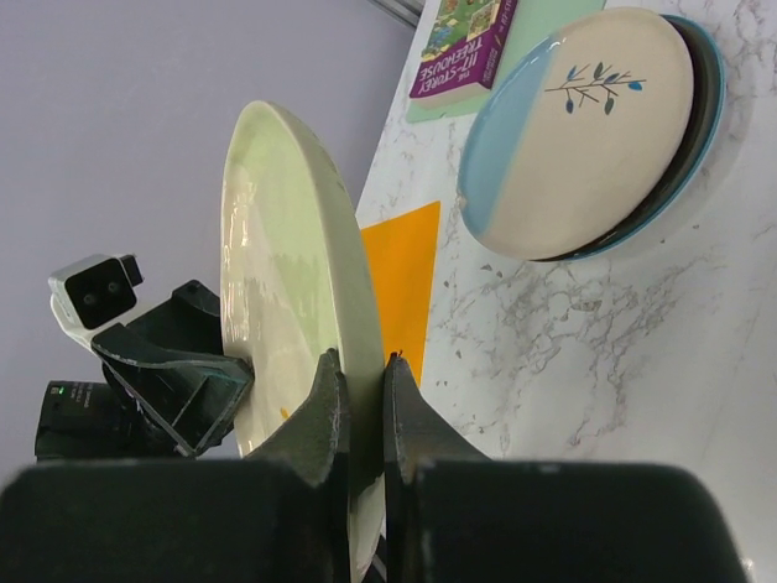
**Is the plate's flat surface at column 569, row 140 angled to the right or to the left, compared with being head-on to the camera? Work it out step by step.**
Normal (right, down, forward): [-0.78, -0.25, -0.57]
Result: left

